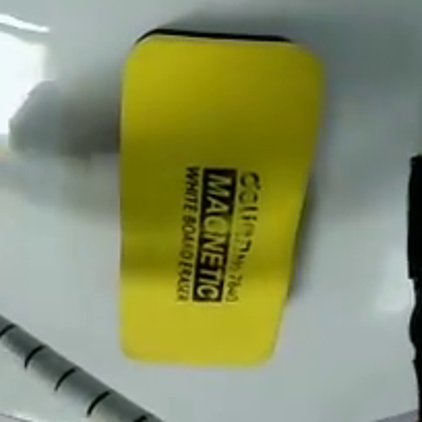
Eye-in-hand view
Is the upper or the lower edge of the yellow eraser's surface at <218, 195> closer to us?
upper
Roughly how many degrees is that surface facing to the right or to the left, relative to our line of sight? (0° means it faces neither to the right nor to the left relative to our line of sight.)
3° right
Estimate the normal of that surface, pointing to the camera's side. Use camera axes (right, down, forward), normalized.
[0.04, 0.46, -0.89]
